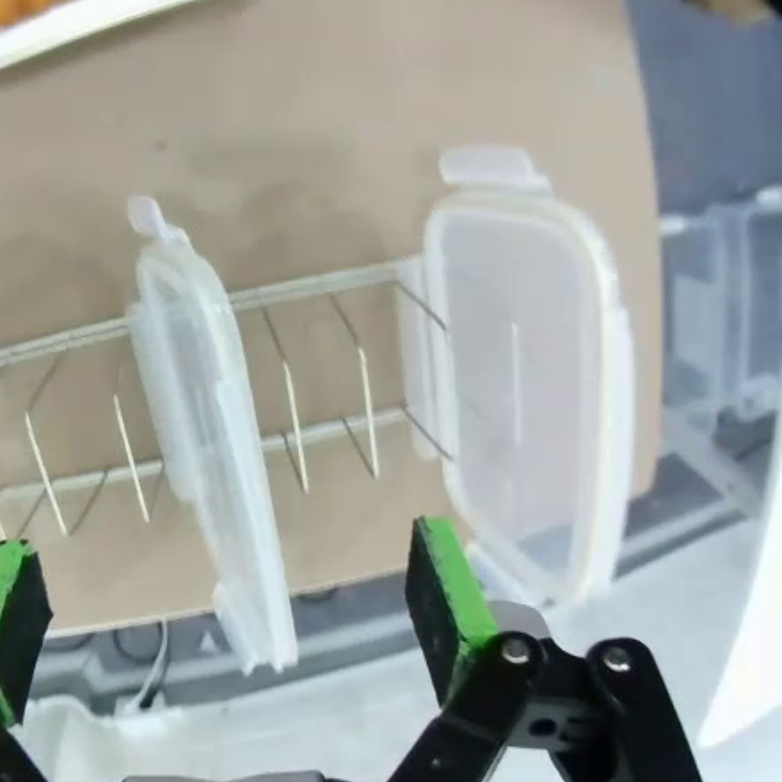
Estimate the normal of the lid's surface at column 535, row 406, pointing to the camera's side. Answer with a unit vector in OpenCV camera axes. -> (-0.92, 0.20, -0.33)
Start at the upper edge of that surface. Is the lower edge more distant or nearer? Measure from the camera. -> More distant
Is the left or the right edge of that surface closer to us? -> Right
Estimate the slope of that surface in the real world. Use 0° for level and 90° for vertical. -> 83°
